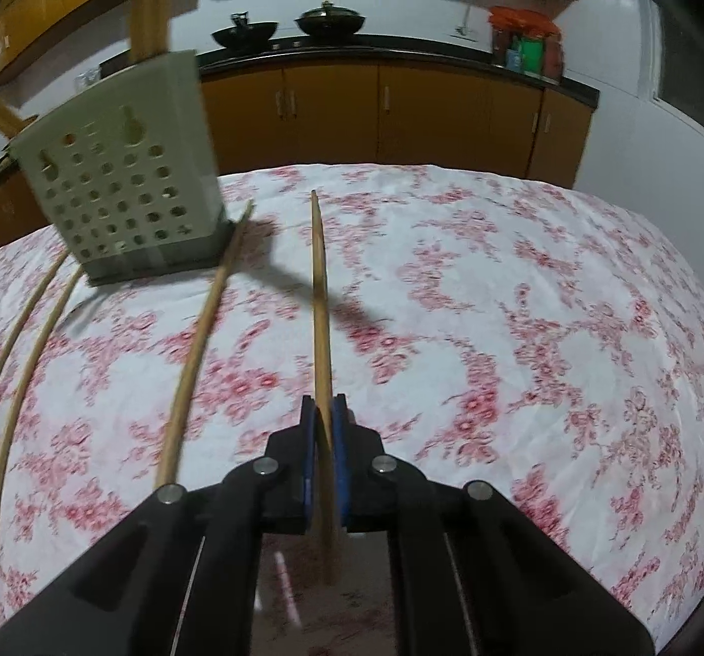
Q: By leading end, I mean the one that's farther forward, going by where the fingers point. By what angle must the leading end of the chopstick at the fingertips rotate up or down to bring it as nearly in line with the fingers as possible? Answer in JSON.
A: {"turn": "down", "degrees": 36}
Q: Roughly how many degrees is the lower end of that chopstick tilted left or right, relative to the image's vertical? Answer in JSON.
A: {"direction": "right", "degrees": 2}
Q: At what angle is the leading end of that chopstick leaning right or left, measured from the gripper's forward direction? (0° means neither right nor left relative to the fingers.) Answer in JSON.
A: {"direction": "left", "degrees": 2}
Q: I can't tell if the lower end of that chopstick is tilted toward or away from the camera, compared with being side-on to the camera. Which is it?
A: toward
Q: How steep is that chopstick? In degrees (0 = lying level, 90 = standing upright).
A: 0°
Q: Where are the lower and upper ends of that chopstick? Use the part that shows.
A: (330, 584) and (316, 190)
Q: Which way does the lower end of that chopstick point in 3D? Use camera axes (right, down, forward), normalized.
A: [0.09, 0.77, -0.63]
